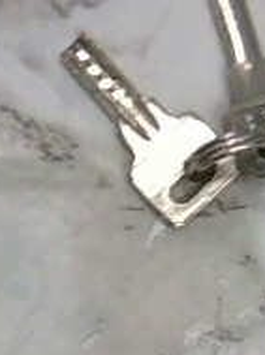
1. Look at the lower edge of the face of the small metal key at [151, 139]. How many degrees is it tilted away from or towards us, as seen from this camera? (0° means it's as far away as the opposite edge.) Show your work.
Normal (right, down, forward): [0.08, -0.21, -0.98]
Result: 14 degrees towards us
